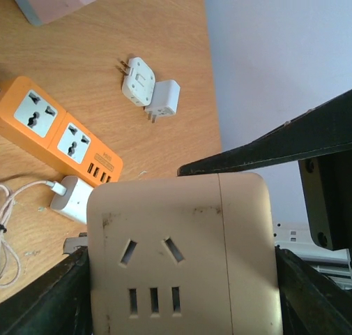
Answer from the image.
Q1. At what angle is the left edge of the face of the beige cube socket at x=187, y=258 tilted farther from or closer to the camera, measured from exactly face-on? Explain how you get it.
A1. Normal (right, down, forward): (-0.07, -0.10, -0.99)
Result: 2 degrees farther.

